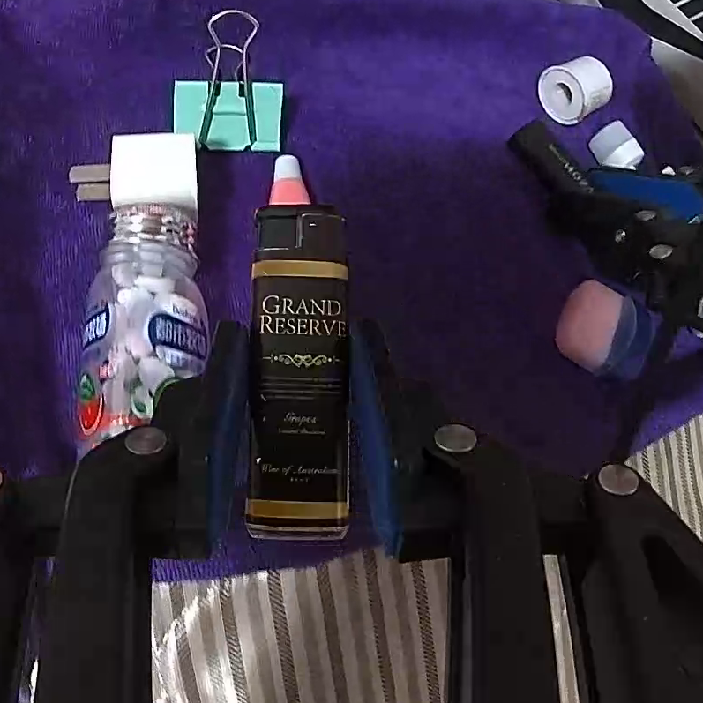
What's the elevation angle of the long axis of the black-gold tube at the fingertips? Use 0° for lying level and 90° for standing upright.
4°
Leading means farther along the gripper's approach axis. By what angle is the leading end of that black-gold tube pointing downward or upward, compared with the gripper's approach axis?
upward by 50°
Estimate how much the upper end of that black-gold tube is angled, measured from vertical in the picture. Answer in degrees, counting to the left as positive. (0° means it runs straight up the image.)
0
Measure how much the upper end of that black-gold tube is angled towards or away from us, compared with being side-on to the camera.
away from us by 7°
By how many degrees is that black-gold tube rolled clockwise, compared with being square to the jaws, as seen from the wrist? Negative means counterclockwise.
0
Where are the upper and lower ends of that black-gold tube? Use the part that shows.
(298, 205) and (301, 538)
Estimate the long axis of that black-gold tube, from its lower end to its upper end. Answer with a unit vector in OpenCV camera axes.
[-0.03, -0.99, 0.14]
